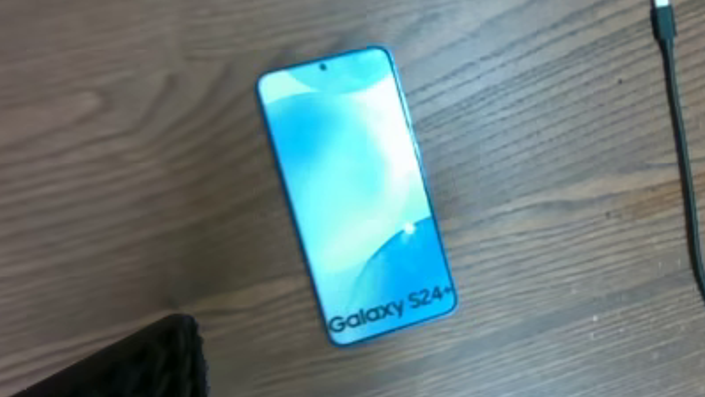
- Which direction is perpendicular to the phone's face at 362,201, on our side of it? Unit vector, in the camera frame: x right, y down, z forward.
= (-0.04, 0.12, -0.99)
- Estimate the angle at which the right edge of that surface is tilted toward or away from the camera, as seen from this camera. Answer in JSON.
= {"direction": "toward", "degrees": 1}
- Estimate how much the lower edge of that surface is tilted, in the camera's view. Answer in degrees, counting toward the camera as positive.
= -7
